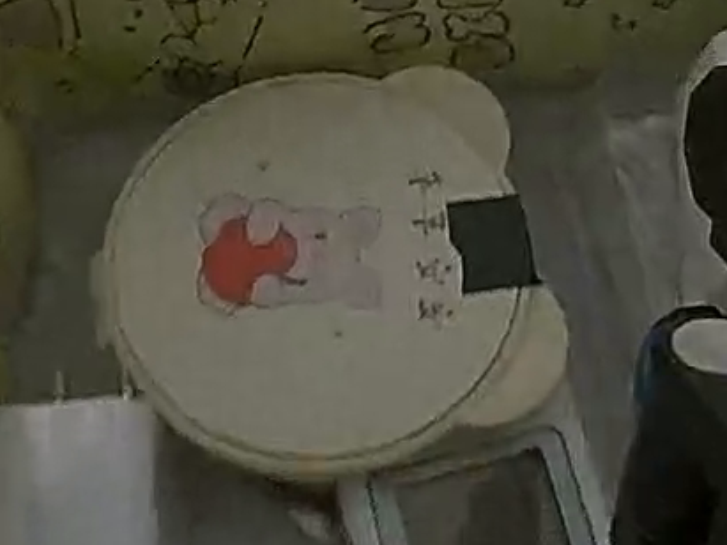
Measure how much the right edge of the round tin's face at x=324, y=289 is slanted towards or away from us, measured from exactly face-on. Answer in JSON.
{"direction": "away", "degrees": 1}
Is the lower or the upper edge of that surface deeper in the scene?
The upper edge
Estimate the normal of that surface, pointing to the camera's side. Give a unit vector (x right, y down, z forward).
x=0.04, y=-0.33, z=-0.94
